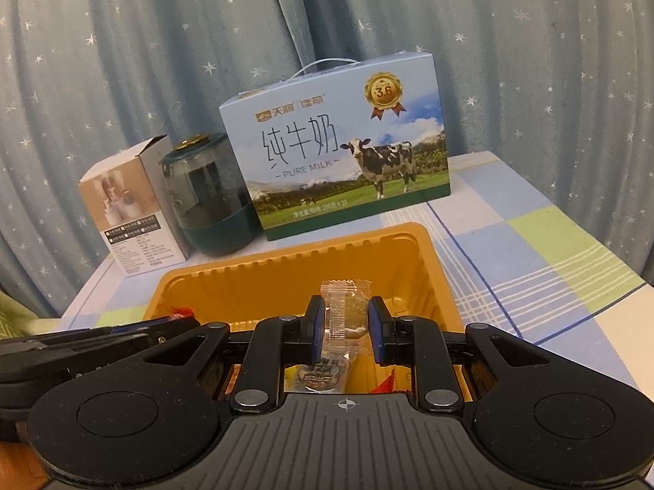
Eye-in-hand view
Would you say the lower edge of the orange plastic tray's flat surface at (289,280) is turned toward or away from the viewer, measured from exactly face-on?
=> away
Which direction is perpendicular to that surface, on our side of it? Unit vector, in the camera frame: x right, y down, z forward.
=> x=-0.07, y=0.43, z=-0.90
